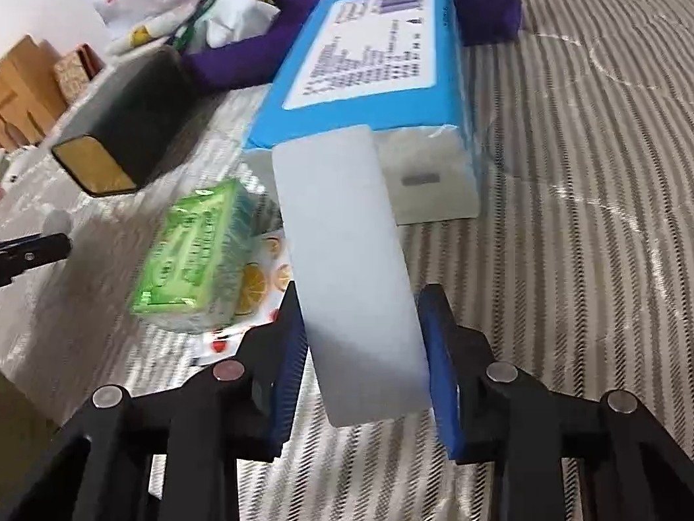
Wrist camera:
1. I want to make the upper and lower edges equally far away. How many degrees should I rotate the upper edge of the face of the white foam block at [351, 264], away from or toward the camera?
turn it toward the camera by 5 degrees
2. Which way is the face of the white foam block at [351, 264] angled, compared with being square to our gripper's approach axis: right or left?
left
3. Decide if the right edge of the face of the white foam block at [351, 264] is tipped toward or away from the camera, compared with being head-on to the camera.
toward
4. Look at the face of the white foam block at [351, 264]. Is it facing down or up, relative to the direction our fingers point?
up
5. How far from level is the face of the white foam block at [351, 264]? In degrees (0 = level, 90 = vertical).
28 degrees
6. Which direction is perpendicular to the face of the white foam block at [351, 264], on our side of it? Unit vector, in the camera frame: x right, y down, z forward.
x=-0.18, y=-0.10, z=-0.98
